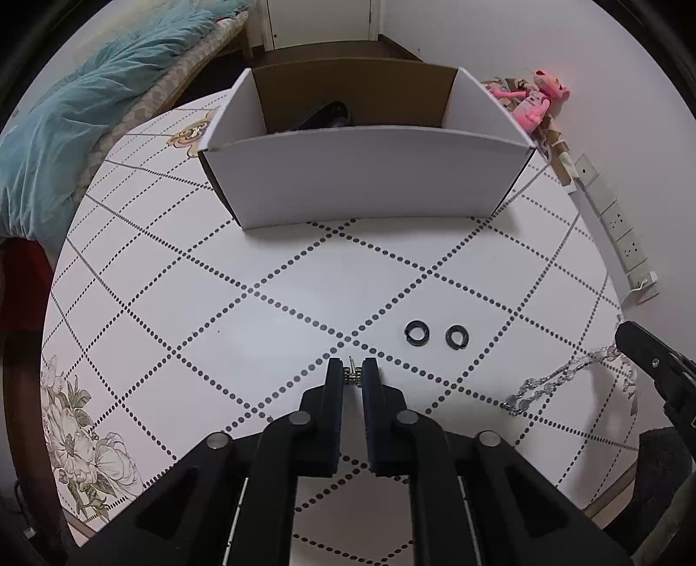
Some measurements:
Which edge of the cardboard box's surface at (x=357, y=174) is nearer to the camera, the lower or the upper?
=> upper
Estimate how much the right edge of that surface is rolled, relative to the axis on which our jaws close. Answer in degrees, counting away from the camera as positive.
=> 5
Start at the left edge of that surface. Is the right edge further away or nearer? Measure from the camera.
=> further away
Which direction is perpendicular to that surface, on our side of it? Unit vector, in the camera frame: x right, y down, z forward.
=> (0.09, 0.92, -0.39)
